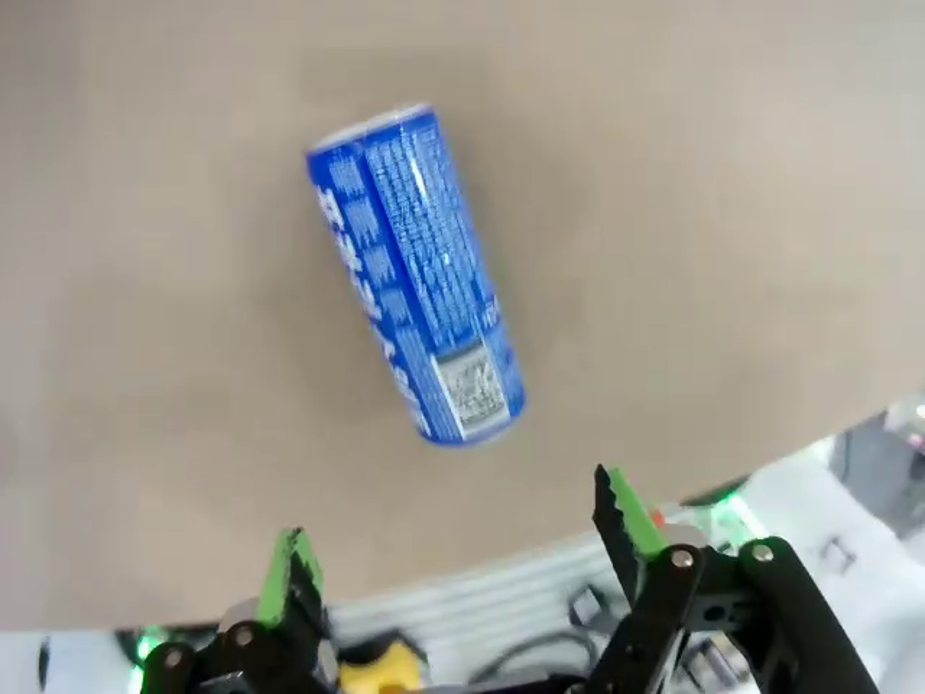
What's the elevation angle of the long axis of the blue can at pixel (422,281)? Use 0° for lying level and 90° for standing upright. 1°.
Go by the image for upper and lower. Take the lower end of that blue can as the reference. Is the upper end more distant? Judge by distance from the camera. Nope.
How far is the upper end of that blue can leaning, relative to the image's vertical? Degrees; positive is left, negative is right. 19
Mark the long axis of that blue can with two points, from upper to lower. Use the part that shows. (368,119) and (477,441)
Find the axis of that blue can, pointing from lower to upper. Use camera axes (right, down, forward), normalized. x=-0.27, y=-0.84, z=-0.46
